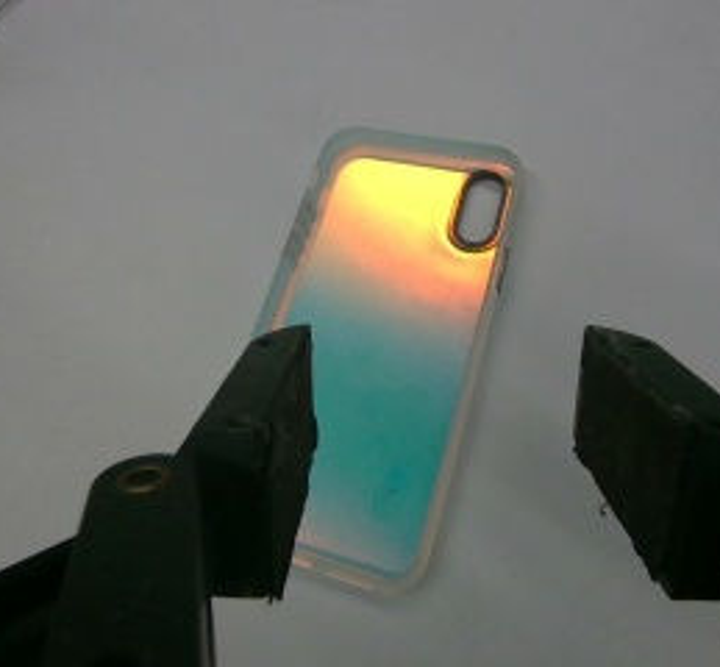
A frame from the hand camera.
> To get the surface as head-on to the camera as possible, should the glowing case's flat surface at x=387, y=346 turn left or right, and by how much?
turn it right by 9°
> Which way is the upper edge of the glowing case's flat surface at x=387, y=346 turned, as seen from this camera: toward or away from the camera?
away
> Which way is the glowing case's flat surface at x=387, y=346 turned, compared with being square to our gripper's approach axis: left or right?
left
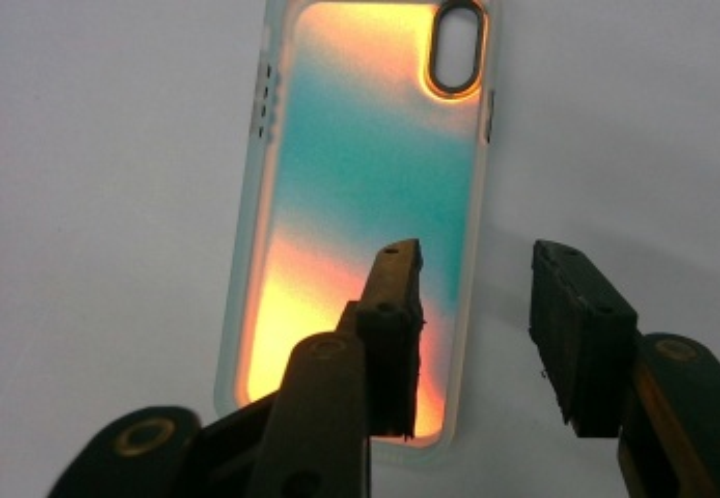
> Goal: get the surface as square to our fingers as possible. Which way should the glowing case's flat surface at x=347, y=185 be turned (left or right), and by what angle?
turn it right by 8°
